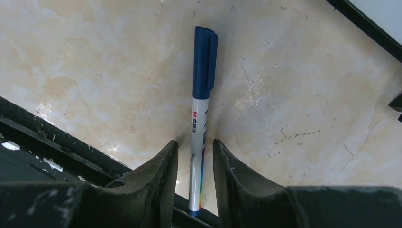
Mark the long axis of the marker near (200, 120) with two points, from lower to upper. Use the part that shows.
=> (193, 215) and (206, 27)
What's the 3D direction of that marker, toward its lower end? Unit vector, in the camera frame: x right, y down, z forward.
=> [-0.07, 0.93, 0.37]
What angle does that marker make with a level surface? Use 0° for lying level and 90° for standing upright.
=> 0 degrees
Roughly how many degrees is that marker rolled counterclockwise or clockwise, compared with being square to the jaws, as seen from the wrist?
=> 4 degrees clockwise
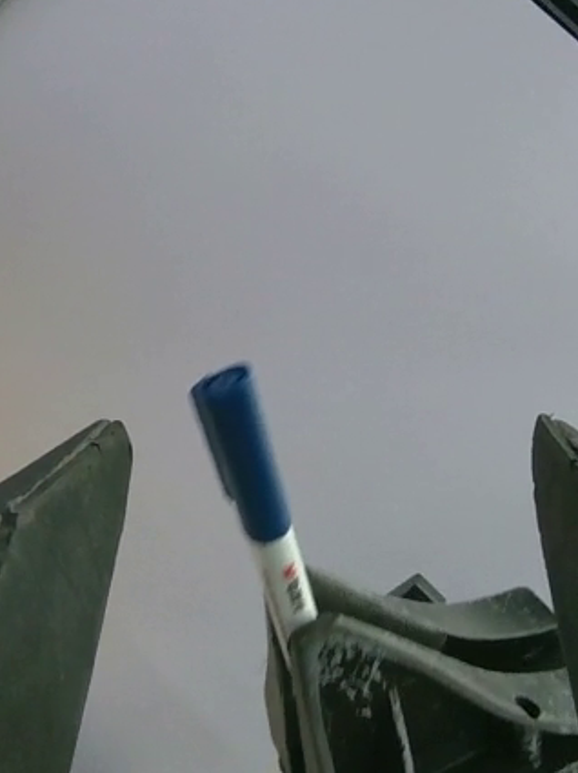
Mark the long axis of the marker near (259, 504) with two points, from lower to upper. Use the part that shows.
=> (306, 644) and (215, 372)
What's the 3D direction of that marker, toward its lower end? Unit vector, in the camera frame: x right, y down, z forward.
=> [0.23, 0.81, 0.55]
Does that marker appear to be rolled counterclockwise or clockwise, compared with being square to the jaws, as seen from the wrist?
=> counterclockwise
